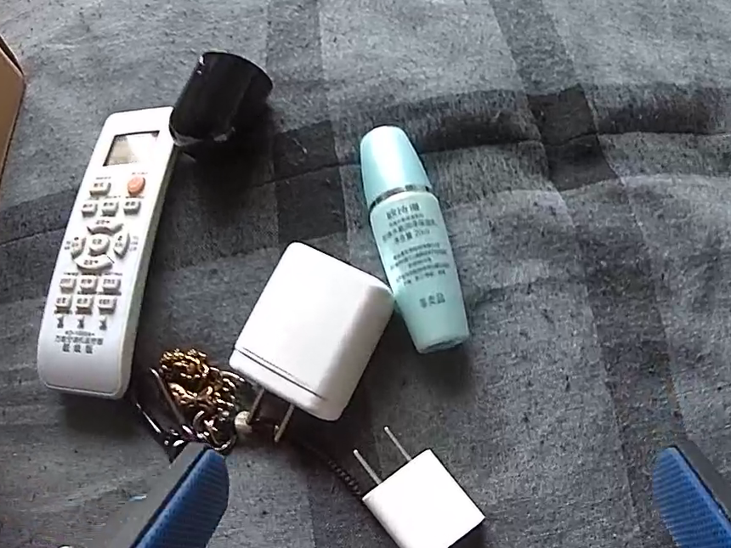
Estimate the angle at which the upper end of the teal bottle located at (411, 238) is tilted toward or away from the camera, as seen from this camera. 23° away from the camera.
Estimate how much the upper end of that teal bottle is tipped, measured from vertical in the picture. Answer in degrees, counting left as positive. 17
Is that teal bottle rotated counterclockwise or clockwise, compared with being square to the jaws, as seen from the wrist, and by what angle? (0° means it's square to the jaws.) 20° counterclockwise.
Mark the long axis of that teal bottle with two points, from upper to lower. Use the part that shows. (377, 127) and (446, 349)
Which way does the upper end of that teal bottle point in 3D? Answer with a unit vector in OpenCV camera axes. [-0.25, -0.91, 0.33]
